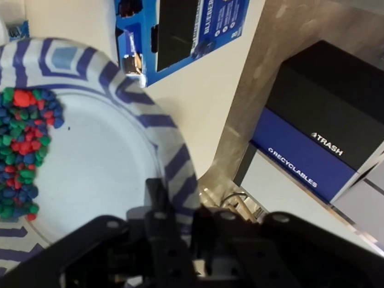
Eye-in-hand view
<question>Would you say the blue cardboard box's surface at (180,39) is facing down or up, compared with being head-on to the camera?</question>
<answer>Down</answer>
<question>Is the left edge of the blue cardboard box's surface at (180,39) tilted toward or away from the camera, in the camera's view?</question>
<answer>Toward the camera</answer>
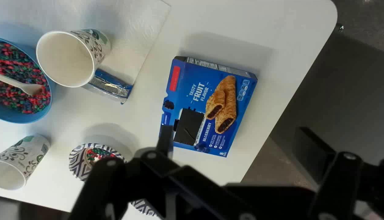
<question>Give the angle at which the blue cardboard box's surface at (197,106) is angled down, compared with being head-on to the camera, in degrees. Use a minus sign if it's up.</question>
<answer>29</answer>
